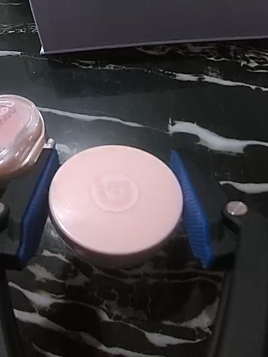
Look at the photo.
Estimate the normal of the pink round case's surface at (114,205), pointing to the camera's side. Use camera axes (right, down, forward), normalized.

[0.07, -0.52, -0.85]

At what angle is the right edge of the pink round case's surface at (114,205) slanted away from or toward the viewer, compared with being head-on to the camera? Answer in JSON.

{"direction": "away", "degrees": 1}

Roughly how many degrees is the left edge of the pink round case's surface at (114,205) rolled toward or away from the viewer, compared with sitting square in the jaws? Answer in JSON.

{"direction": "none", "degrees": 0}

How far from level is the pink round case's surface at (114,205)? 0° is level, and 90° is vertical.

8°.

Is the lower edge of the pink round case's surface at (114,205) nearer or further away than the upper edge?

Nearer.

